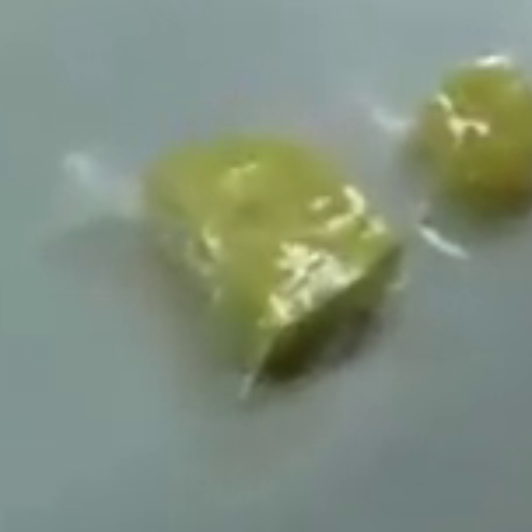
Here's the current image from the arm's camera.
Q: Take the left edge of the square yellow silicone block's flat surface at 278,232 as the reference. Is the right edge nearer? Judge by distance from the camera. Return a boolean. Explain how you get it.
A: Normal (right, down, forward): (0.26, -0.60, -0.76)
Result: false
